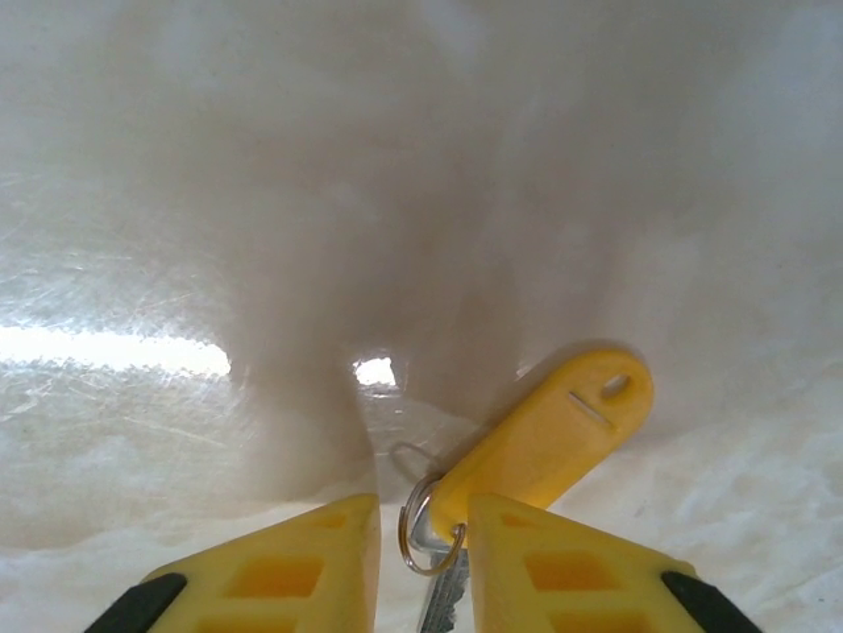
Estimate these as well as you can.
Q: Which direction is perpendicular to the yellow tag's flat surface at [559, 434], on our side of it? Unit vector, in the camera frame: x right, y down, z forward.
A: [0.15, 0.38, -0.91]
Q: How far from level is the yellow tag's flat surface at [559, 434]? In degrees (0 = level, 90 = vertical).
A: 6 degrees.
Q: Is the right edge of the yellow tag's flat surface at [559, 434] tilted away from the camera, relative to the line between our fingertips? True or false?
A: True.
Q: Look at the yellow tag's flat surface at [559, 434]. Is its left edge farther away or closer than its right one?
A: Closer.
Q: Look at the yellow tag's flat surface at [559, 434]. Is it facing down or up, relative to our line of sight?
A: Down.
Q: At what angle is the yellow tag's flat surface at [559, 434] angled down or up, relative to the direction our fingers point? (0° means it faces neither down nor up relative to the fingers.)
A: Up by 2 degrees.
